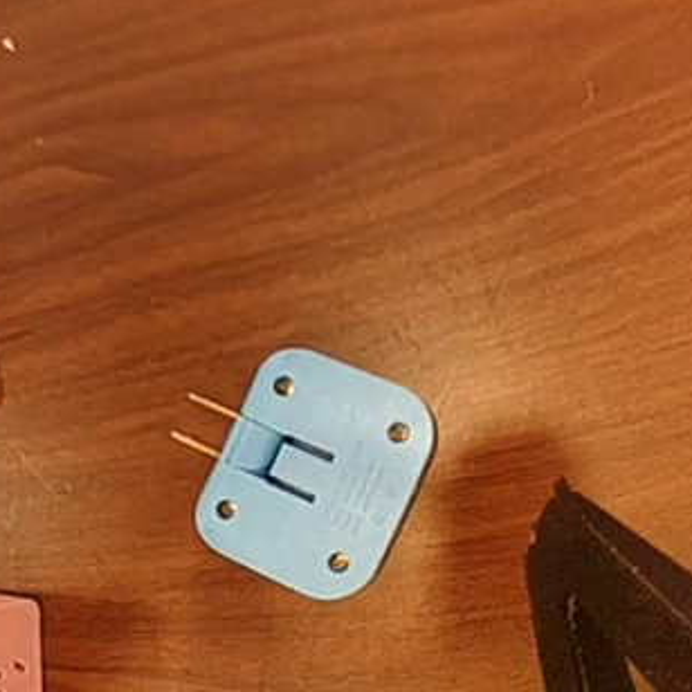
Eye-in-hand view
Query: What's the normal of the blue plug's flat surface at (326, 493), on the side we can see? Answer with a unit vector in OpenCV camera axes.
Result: [-0.18, -0.18, -0.97]
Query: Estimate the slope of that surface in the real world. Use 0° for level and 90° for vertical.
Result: 1°.
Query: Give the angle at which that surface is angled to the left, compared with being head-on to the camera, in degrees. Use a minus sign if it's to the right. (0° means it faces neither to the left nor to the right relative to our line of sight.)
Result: 12
